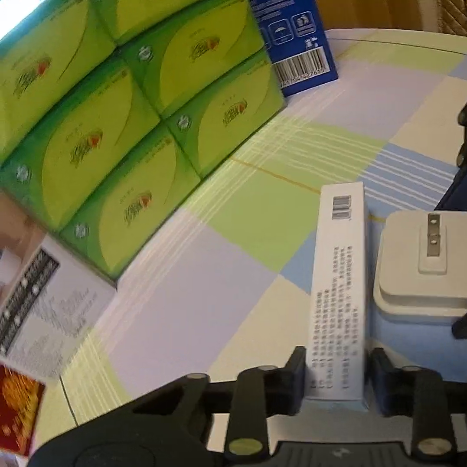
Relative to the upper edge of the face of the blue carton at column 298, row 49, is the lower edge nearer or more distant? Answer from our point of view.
More distant
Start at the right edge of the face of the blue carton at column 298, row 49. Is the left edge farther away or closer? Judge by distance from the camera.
Closer
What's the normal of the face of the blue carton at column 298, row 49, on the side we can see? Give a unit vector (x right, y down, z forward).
(0.09, 0.69, -0.72)
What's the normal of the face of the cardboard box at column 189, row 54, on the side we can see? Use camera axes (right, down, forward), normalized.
(0.60, 0.36, -0.71)
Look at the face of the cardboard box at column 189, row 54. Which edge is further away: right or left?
The right edge
